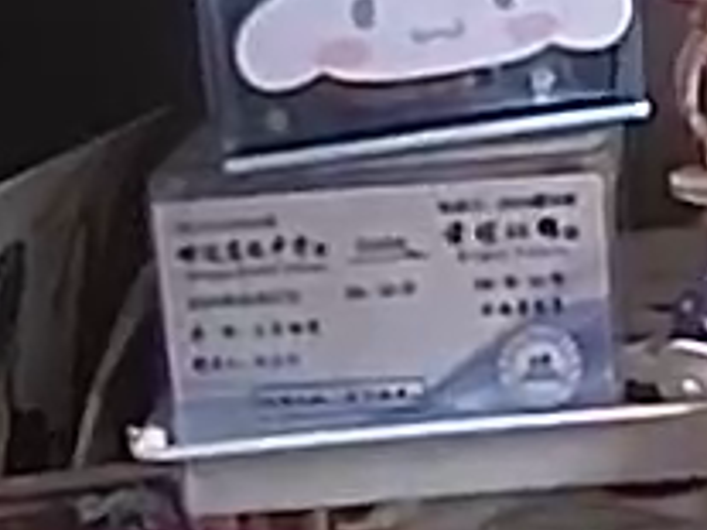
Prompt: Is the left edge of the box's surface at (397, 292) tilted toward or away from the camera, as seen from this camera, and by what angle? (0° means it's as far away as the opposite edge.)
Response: Away by 7°

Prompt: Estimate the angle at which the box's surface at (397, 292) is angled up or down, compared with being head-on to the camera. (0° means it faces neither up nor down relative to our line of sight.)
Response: Down by 15°

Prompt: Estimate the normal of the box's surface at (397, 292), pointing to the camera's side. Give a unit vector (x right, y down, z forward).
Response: (-0.14, 0.24, -0.96)

